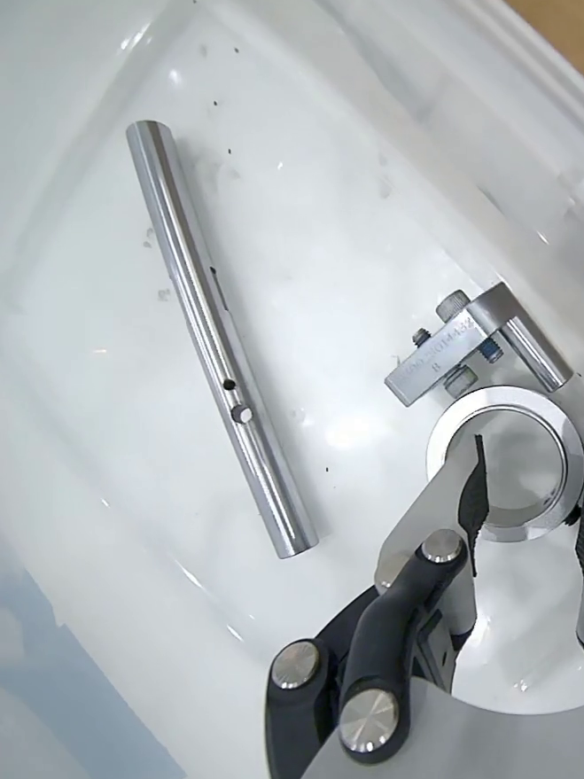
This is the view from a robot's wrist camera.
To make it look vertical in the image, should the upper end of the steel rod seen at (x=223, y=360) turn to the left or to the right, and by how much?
turn it 20 degrees to the right
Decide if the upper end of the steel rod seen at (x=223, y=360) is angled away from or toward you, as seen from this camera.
away from me
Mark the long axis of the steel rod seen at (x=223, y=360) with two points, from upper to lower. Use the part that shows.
(x=143, y=120) and (x=298, y=554)
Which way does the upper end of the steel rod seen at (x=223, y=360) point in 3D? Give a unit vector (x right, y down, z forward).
x=-0.30, y=-0.94, z=0.16
